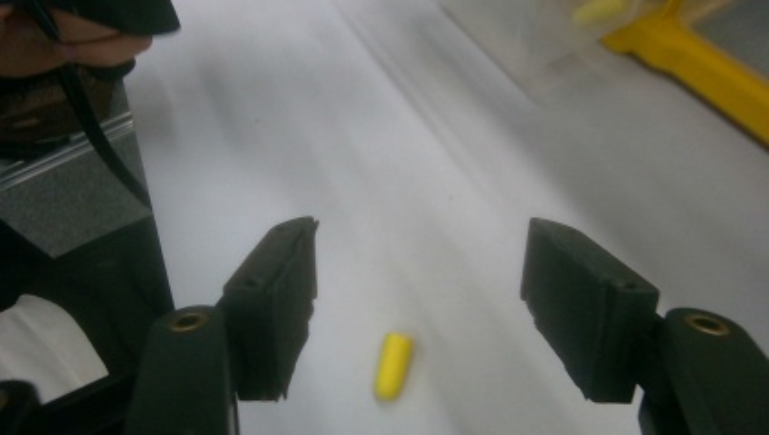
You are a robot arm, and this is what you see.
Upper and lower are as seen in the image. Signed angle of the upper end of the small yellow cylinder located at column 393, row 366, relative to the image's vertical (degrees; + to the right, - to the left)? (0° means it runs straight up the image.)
14
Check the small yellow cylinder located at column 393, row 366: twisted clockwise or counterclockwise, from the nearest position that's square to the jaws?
CW
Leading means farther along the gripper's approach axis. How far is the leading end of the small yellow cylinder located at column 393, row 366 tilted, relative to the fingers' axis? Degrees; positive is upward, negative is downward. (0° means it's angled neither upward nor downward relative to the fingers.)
50
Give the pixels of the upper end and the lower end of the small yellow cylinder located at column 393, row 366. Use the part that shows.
column 401, row 334 and column 384, row 400
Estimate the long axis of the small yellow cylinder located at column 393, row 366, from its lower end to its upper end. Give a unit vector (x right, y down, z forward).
x=0.27, y=-0.89, z=0.36
